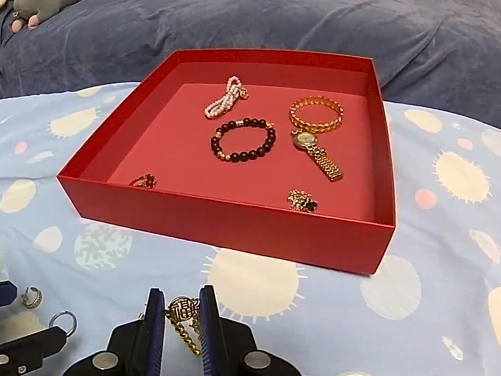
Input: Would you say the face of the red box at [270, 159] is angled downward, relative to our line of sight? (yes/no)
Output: No.
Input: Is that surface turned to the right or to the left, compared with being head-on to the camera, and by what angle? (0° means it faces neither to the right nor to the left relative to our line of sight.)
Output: To the left by 2 deg.
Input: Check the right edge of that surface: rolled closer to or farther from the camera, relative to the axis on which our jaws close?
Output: Closer to the camera.
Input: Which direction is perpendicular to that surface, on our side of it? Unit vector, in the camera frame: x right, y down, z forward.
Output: (-0.06, -0.70, -0.71)
